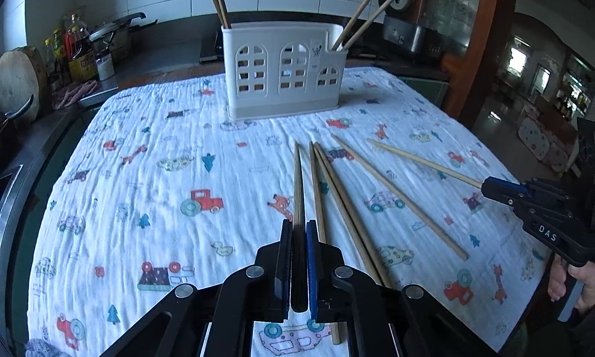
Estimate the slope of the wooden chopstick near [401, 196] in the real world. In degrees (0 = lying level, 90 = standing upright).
1 deg.
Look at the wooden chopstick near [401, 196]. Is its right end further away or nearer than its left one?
Nearer.
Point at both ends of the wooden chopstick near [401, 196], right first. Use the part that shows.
[466, 259] and [331, 135]
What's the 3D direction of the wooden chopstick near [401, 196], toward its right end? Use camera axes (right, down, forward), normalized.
[0.56, 0.63, -0.54]
